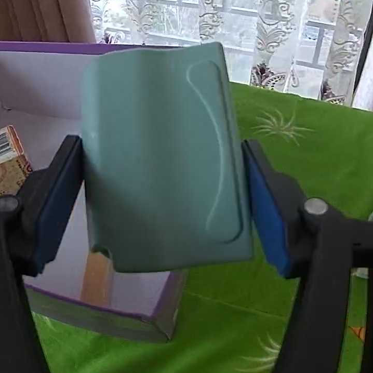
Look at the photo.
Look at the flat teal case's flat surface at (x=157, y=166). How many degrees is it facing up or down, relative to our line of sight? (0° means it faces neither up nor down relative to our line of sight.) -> 4° up
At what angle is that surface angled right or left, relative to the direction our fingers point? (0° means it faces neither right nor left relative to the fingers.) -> 5° left
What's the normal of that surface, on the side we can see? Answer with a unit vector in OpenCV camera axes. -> x=0.01, y=-0.01, z=-1.00
